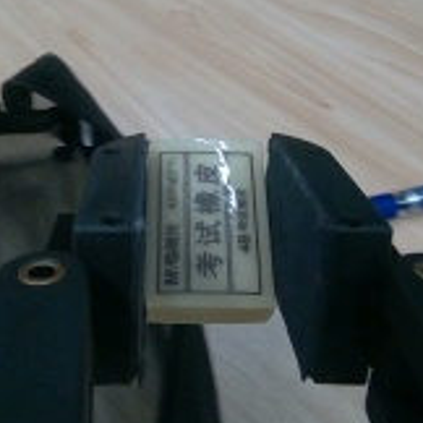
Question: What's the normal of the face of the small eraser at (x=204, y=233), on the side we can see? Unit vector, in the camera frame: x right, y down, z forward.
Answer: (0.10, -0.47, -0.88)

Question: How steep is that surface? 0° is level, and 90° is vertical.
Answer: 4°

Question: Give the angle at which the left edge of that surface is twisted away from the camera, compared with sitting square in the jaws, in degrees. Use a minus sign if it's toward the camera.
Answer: 0

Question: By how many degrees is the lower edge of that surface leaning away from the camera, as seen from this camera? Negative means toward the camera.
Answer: -26

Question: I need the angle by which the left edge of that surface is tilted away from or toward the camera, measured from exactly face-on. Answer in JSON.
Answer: {"direction": "toward", "degrees": 6}

